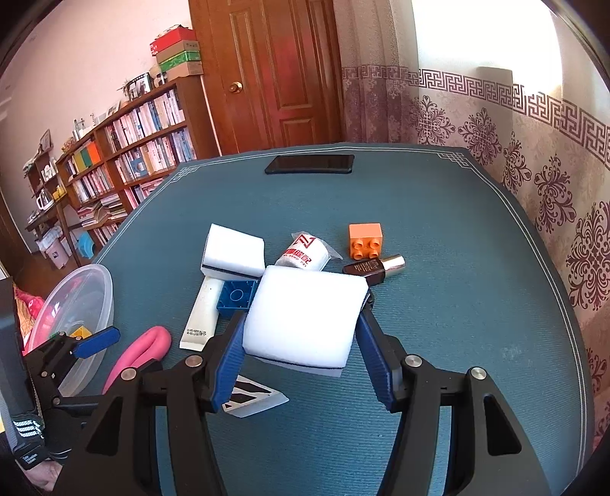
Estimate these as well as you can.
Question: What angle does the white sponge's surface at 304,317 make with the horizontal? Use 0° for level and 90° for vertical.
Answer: 9°

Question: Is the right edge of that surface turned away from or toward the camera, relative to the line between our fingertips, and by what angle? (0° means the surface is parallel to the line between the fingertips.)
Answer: Toward by 6°

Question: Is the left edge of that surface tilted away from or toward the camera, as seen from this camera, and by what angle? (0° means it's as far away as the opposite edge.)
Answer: Away by 6°

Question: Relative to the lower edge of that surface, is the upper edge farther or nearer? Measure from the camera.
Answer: Farther

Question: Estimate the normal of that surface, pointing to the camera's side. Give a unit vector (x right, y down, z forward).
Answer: (-0.09, -0.61, -0.79)

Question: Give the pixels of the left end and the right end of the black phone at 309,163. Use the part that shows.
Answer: 264,165 and 354,164

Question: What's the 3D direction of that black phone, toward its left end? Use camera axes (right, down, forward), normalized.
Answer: (-0.96, -0.07, 0.26)

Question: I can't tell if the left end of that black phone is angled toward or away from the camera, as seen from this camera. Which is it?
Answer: Away

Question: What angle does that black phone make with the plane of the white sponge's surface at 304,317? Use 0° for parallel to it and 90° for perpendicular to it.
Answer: 4°

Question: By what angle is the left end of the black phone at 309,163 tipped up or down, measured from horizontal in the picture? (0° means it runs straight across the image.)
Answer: Down by 1°

